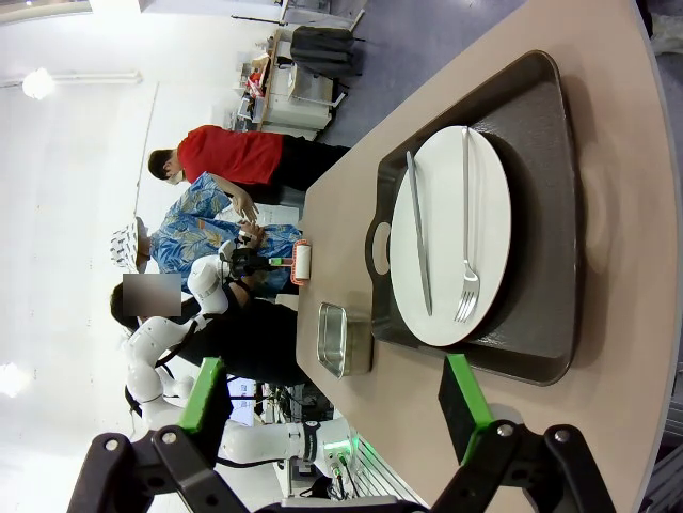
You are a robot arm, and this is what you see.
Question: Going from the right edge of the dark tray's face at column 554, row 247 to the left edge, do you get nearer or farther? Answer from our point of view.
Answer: Farther.

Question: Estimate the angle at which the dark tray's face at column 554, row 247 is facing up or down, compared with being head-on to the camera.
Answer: 6 degrees up.

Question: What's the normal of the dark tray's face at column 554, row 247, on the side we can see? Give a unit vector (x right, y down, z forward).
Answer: [-0.92, -0.07, -0.39]

